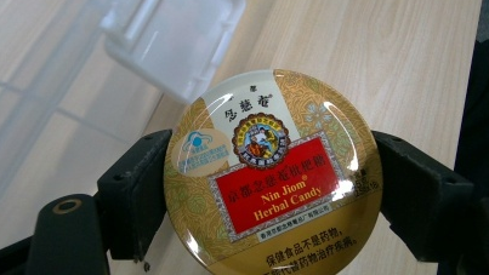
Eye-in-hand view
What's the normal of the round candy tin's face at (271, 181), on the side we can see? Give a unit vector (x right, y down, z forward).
[0.03, -0.10, -0.99]
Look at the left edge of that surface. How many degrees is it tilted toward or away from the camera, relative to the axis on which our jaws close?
2° toward.
